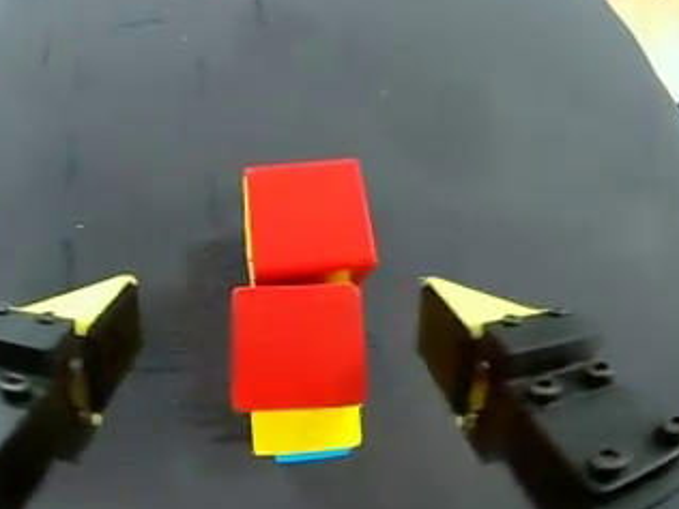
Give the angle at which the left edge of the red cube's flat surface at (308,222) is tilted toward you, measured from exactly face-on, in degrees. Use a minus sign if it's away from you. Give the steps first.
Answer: Normal (right, down, forward): x=0.11, y=-0.29, z=-0.95
Result: 3
